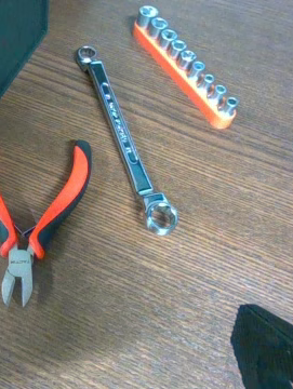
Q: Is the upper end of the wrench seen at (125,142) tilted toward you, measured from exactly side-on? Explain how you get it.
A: Ends: upper (84,45); lower (164,235)
Axis, lower to upper (right, down, forward): [-0.35, -0.86, 0.37]
Result: no
